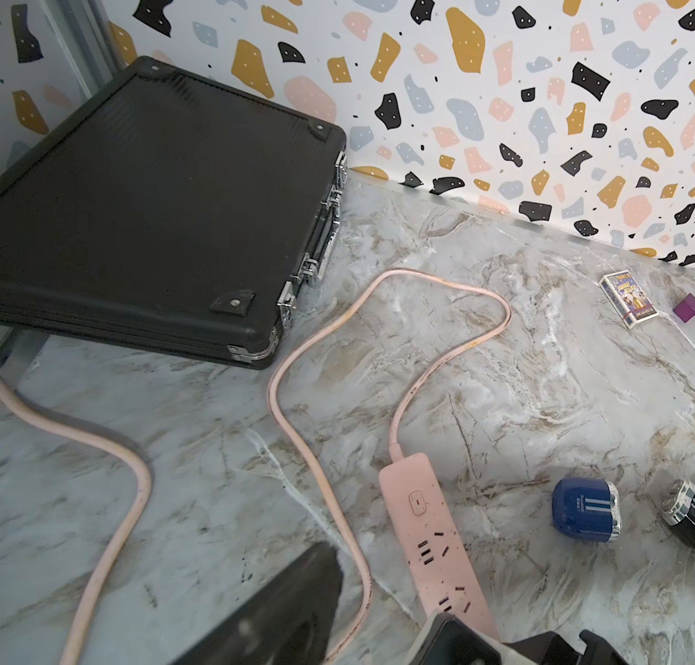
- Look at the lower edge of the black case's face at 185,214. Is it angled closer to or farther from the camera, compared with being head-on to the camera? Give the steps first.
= Normal (right, down, forward): x=0.02, y=-0.54, z=-0.84
Result: Closer to the camera.
